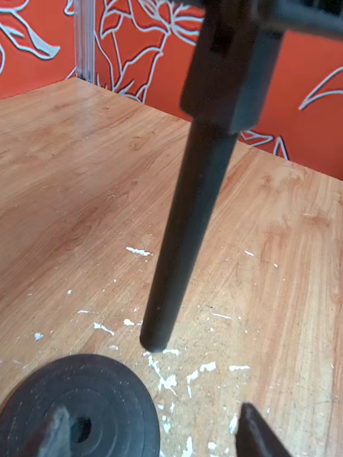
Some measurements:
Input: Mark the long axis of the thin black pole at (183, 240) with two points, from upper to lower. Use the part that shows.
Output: (216, 125) and (151, 351)
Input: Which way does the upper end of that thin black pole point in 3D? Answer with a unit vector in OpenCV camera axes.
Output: (0.23, -0.83, -0.50)
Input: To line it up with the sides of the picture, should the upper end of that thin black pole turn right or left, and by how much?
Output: Turn it left by 16 degrees.
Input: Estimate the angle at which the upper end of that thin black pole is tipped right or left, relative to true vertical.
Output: Right by 1 degree.
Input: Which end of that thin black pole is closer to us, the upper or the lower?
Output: The upper end.
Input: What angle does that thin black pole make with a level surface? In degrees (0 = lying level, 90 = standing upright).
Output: 81 degrees.
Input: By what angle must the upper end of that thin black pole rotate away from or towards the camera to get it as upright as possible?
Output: Turn it towards the camera by 9 degrees.
